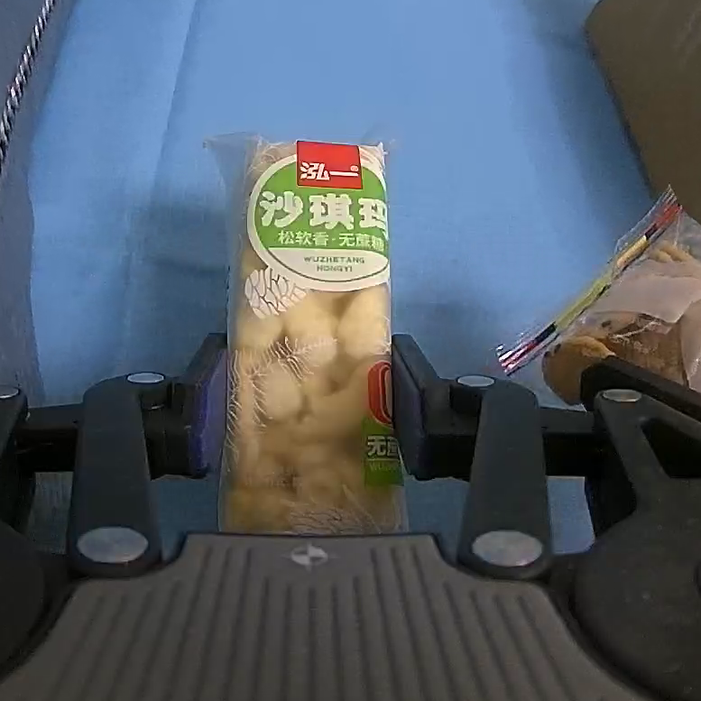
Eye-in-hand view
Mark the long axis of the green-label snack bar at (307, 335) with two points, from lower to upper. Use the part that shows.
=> (303, 536) and (311, 133)
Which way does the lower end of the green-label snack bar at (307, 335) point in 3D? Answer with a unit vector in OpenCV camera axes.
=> [0.00, 0.97, -0.24]
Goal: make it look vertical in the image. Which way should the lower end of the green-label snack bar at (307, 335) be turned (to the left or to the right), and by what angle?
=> turn it to the right by 1°
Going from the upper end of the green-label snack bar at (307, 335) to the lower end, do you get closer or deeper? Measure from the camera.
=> closer
